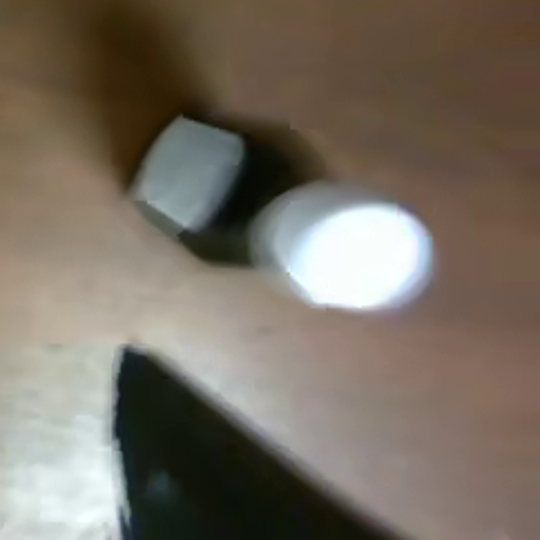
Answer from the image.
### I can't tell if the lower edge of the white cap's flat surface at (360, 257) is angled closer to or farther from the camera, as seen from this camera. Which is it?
Farther.

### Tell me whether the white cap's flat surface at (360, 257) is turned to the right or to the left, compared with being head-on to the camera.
Right.

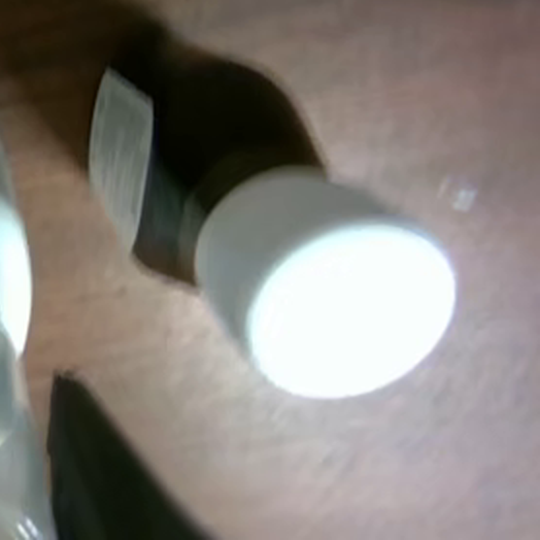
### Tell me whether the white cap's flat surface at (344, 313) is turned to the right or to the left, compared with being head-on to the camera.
Right.

